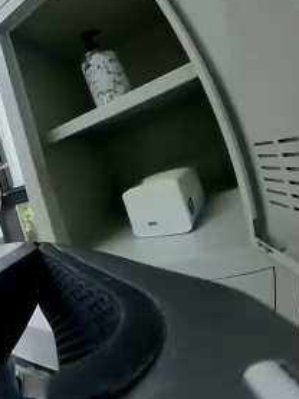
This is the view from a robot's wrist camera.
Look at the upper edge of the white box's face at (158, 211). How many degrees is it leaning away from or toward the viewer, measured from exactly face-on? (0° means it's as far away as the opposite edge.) Toward by 18 degrees.
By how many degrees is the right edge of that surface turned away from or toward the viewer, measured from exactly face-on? Toward by 20 degrees.
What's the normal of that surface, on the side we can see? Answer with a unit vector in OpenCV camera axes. x=-0.36, y=0.26, z=-0.90
